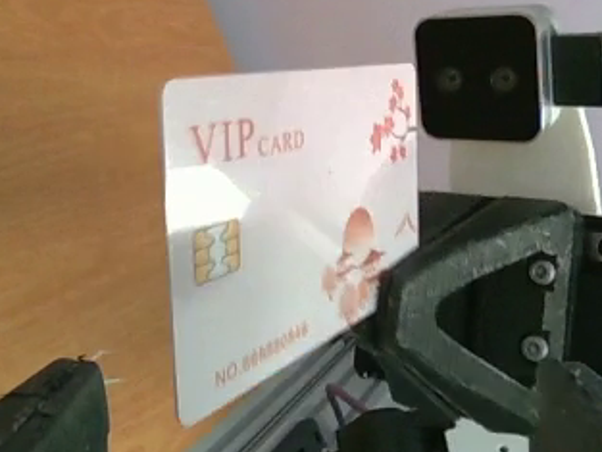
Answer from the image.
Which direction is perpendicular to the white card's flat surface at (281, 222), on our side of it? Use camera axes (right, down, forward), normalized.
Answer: x=0.83, y=0.12, z=-0.55
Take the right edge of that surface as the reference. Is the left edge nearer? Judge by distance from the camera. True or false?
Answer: True
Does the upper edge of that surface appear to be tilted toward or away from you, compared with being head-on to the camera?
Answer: Toward
